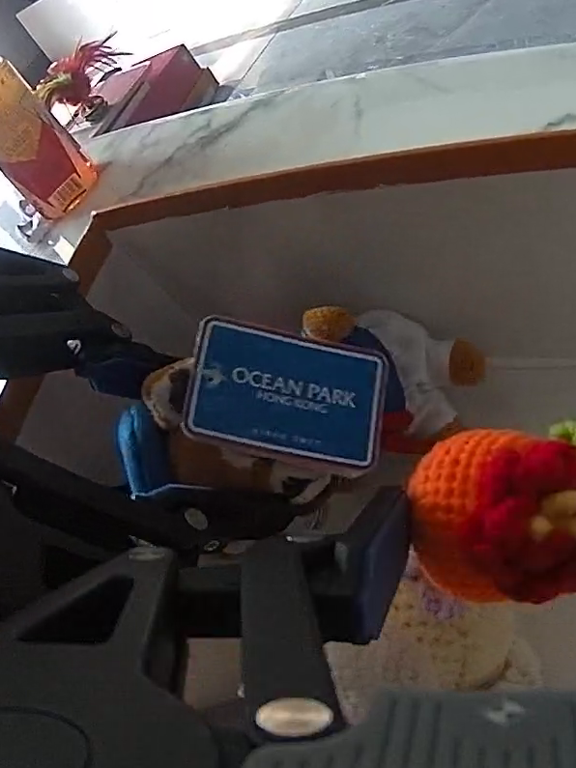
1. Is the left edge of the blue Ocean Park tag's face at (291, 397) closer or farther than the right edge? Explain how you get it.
Normal (right, down, forward): x=0.14, y=-0.25, z=-0.96
Result: closer
